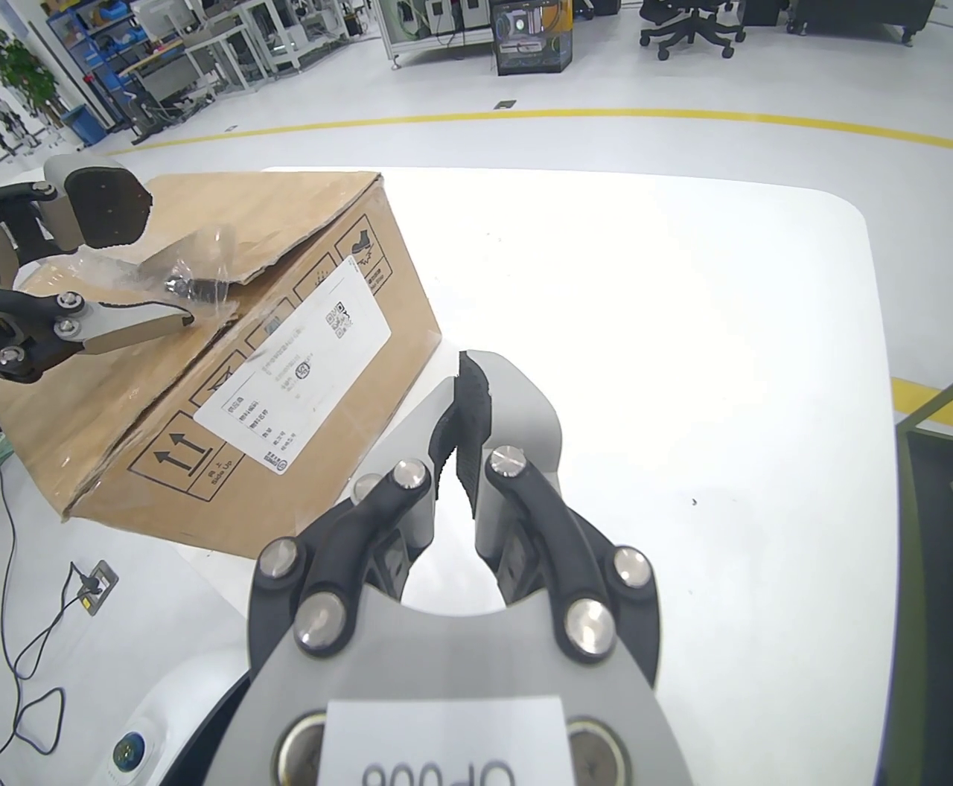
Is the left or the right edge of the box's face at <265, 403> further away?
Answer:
Right.
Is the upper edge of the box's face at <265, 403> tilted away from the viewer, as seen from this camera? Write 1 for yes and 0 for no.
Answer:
0
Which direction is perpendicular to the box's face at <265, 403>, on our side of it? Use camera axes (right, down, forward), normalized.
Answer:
x=0.87, y=0.30, z=-0.39
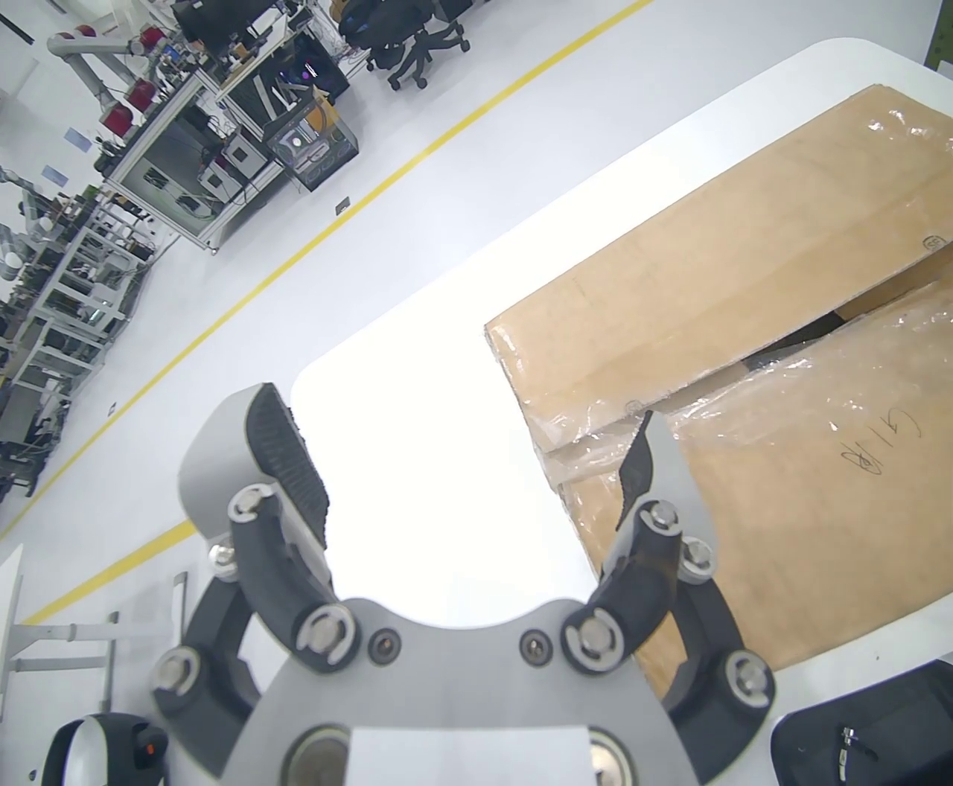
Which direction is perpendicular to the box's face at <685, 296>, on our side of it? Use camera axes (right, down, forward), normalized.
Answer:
x=-0.46, y=-0.38, z=-0.80
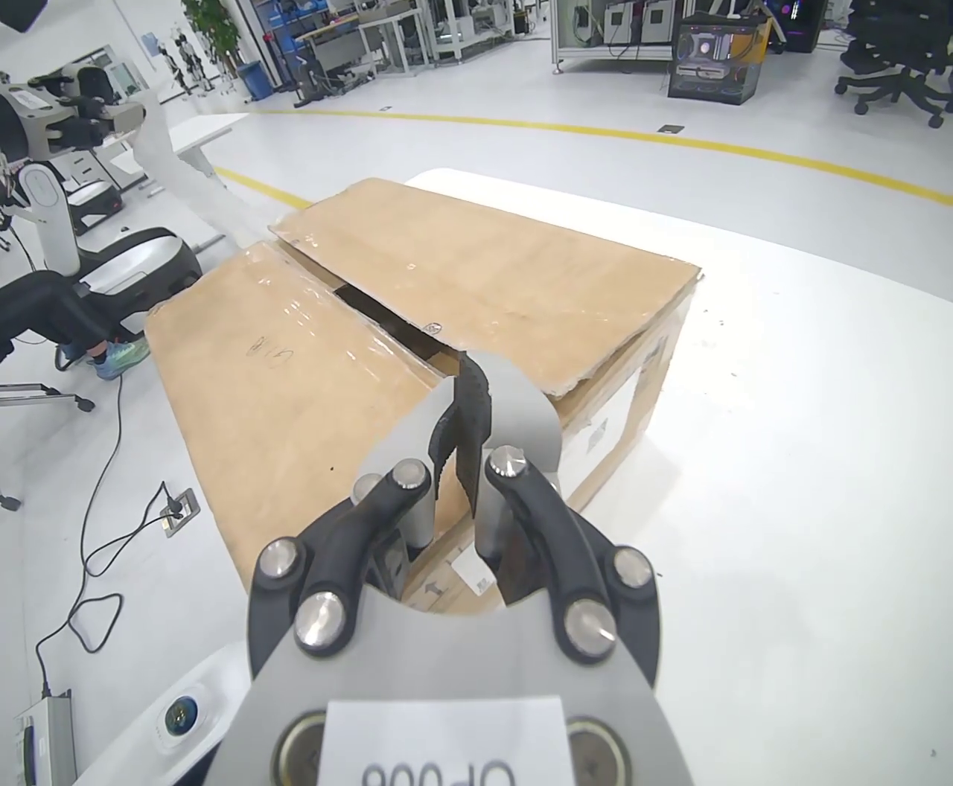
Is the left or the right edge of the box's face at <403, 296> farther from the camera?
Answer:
Left.
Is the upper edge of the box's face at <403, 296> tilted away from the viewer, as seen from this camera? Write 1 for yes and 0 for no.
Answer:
1
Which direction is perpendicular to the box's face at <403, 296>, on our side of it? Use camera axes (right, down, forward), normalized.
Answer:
x=-0.16, y=-0.59, z=-0.79
